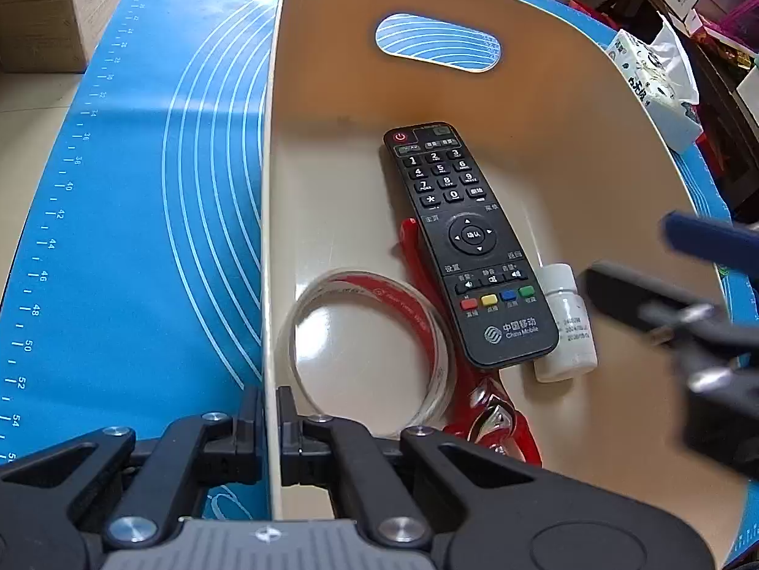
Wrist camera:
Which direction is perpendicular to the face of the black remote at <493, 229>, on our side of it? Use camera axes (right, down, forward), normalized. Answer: [0.02, -0.55, -0.84]
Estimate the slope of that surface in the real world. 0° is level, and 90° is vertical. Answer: 18 degrees
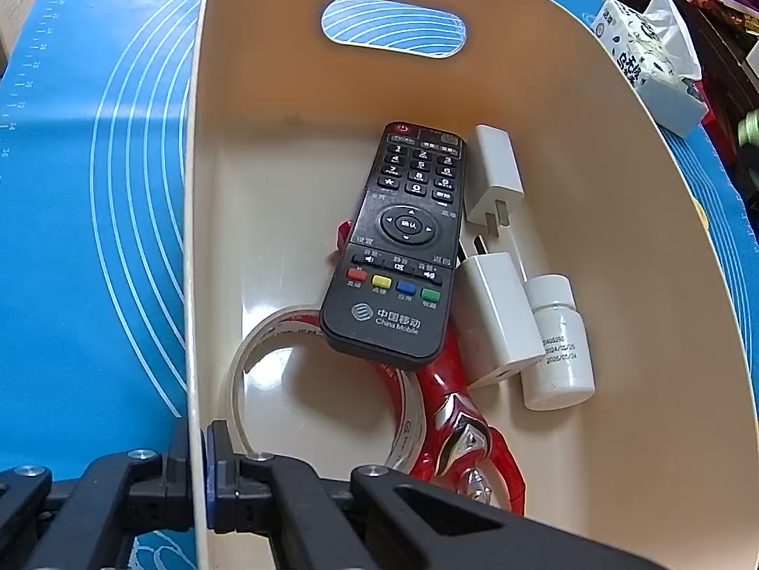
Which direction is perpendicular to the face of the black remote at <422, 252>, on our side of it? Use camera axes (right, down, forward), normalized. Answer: [0.16, -0.66, -0.73]
